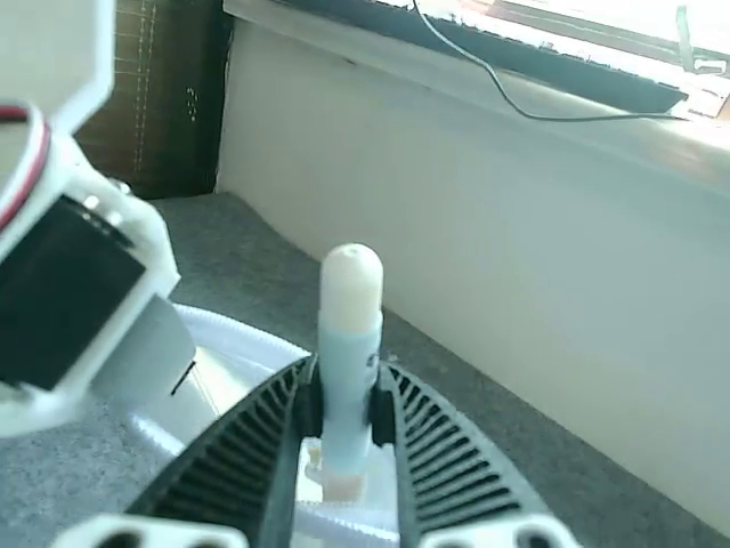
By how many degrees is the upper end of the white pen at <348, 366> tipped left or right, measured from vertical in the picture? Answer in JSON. {"direction": "right", "degrees": 2}
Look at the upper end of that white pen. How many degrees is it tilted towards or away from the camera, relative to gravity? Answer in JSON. {"direction": "away", "degrees": 3}
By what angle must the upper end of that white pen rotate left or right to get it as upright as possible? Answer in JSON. {"turn": "right", "degrees": 11}
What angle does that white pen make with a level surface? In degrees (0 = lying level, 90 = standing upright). 79 deg
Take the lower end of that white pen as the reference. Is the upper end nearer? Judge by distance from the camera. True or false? True
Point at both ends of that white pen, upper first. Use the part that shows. <352, 244> and <343, 499>
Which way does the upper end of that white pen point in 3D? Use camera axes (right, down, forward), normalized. x=0.04, y=-0.91, z=-0.41
